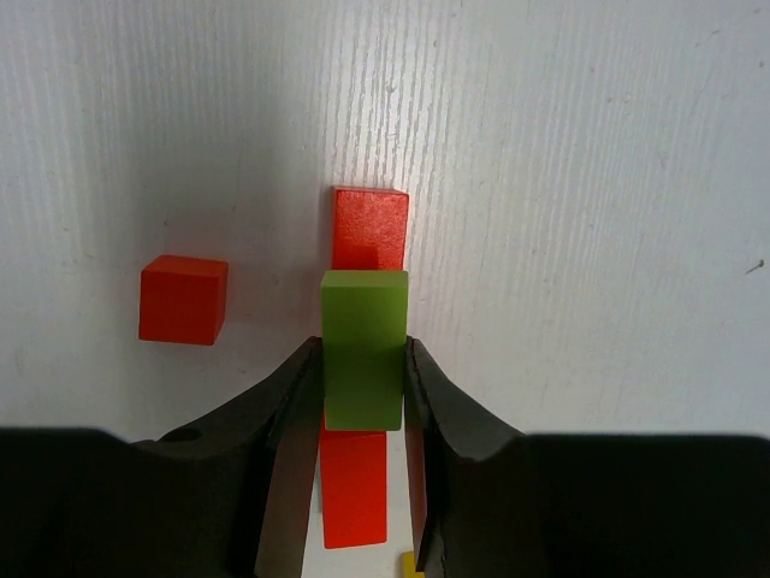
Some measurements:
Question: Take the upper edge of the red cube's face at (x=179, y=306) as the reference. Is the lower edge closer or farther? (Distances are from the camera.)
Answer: Farther

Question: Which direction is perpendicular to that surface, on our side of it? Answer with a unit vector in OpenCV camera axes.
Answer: [0.21, 0.25, -0.95]

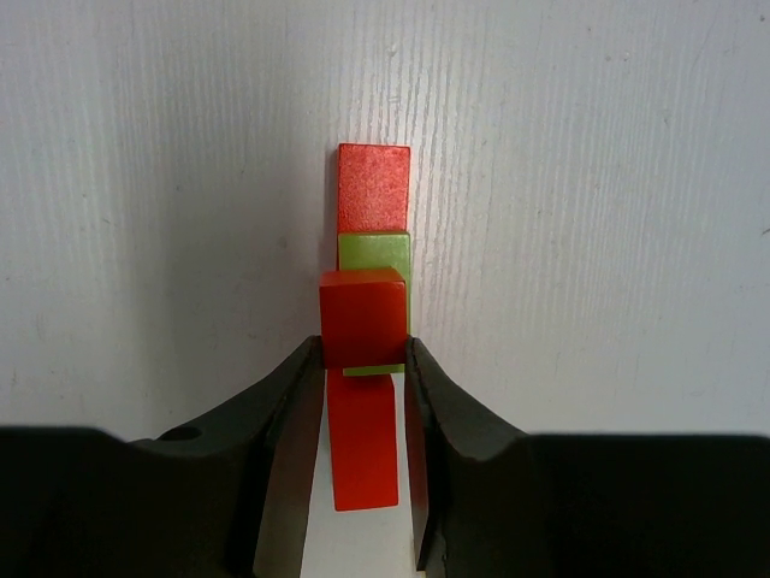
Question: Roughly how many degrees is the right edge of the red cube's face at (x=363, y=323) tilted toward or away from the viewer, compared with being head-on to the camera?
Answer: Away by 4 deg

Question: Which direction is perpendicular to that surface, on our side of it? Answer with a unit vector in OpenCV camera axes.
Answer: [0.10, 0.22, -0.97]

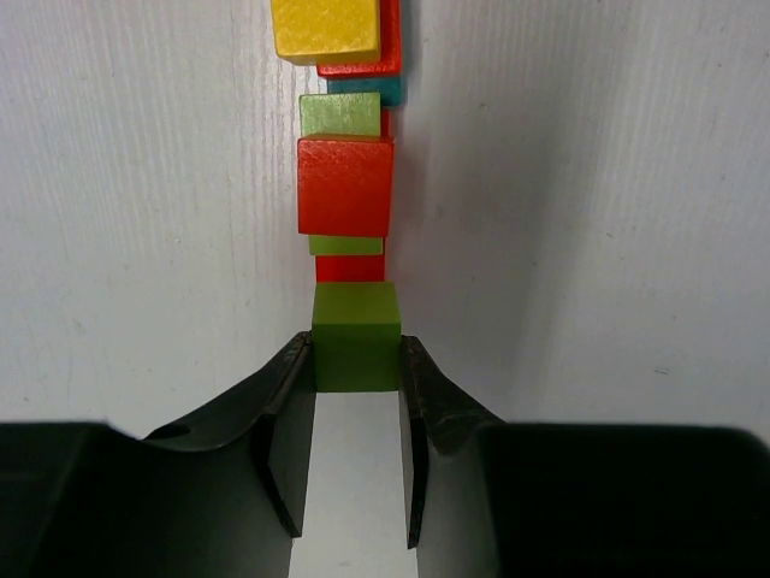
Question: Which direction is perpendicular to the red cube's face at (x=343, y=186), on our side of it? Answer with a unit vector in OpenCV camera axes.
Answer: [-0.01, 0.36, -0.93]

